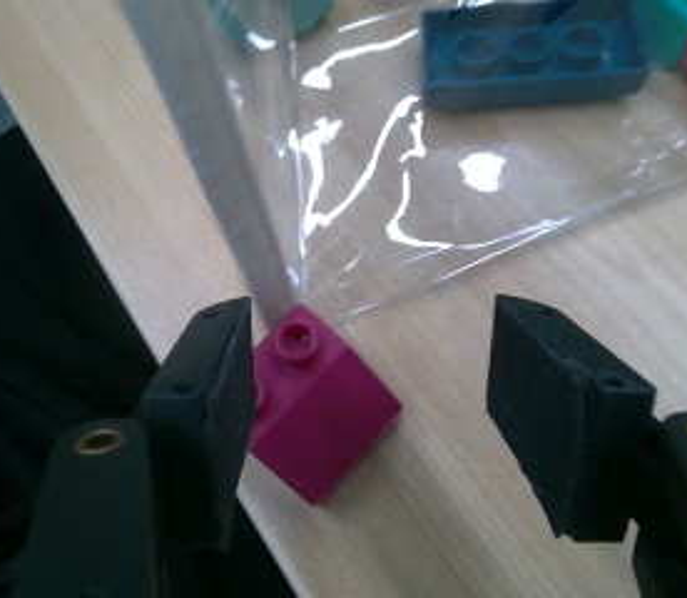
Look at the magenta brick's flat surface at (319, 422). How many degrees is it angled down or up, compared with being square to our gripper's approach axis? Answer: up by 2 deg
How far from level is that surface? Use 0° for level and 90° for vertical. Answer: 47 deg
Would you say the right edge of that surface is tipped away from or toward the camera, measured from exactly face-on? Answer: away
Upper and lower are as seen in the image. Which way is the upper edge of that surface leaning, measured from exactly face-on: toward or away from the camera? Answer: toward
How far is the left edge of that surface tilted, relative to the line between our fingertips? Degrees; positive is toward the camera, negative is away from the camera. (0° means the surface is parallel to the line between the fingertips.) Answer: 22
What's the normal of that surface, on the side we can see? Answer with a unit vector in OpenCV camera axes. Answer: [0.41, 0.25, -0.88]
